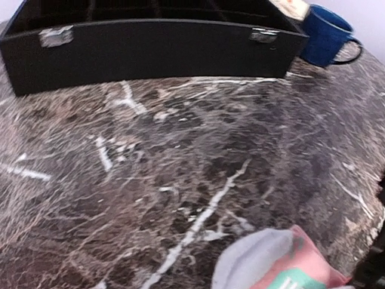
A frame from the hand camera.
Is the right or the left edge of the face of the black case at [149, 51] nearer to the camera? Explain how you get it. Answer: Normal (right, down, forward): x=0.25, y=0.80, z=-0.55
Result: The left edge
